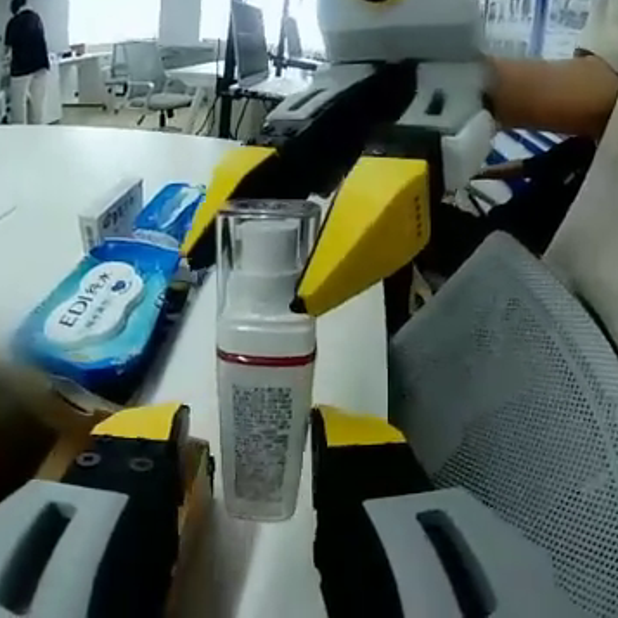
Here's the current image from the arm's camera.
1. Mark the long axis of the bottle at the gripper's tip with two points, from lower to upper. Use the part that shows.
<263, 520> and <261, 201>
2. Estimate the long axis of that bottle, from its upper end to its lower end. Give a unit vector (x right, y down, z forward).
[-0.02, 0.96, 0.30]
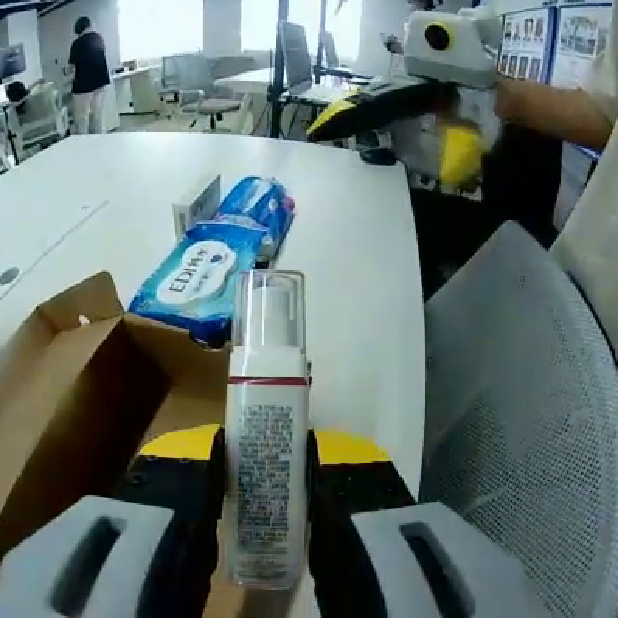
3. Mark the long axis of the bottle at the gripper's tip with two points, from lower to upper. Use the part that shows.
<266, 589> and <268, 271>
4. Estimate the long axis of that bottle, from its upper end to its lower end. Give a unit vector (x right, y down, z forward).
[0.04, 0.95, -0.30]
